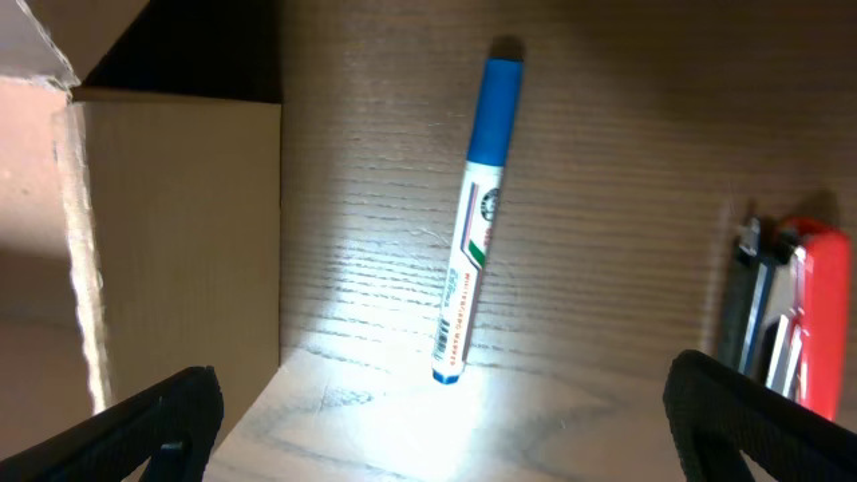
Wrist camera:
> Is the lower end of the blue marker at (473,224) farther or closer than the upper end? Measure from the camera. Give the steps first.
Ends: lower (444,383); upper (503,59)
Axis, upper to lower (right, down, forward): [-0.14, 0.93, 0.35]
Result: Farther.
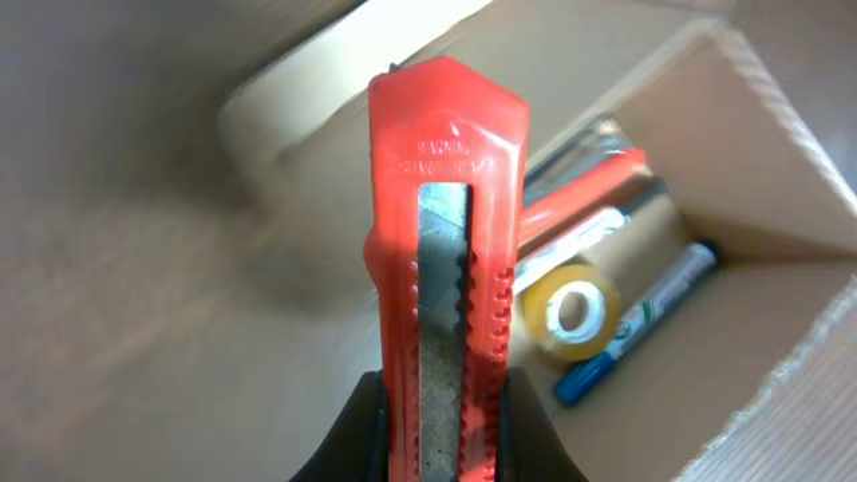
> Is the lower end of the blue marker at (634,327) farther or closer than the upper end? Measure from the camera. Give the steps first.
Ends: lower (563,401); upper (709,247)
Axis, upper to lower (right, down, forward): [-0.74, 0.65, -0.17]
Result: Closer.
